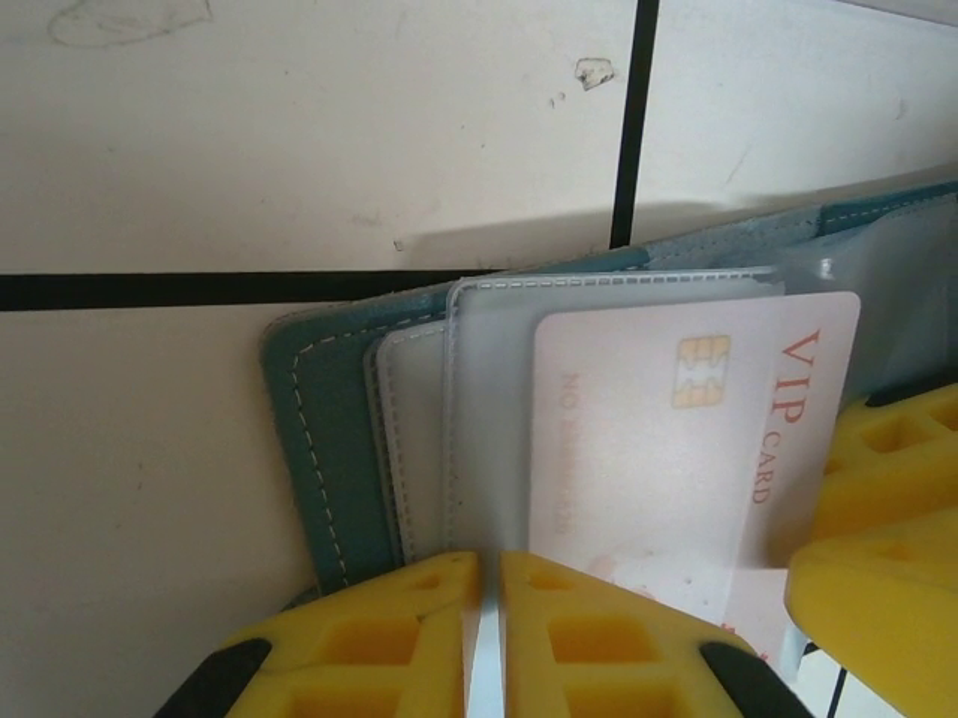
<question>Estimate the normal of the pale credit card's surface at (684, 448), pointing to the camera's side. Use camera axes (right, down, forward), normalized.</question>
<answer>[0.23, 0.33, -0.92]</answer>
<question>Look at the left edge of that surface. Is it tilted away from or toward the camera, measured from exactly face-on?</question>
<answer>Toward the camera.</answer>
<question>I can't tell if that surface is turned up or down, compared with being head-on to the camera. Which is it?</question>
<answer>Down.</answer>
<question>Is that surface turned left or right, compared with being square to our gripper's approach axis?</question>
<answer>Right.</answer>
